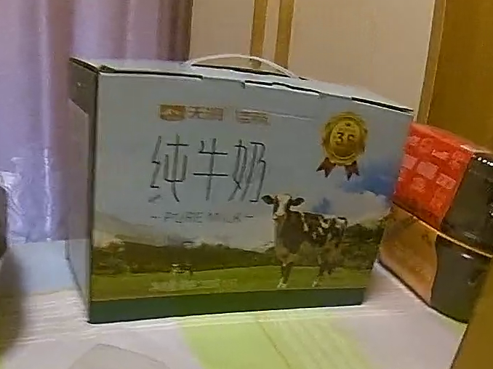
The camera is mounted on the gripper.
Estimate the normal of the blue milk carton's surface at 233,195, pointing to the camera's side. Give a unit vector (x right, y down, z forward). x=0.44, y=0.31, z=-0.84
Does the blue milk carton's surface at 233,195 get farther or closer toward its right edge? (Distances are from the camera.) Farther.
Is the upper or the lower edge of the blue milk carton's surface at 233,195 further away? The lower edge.
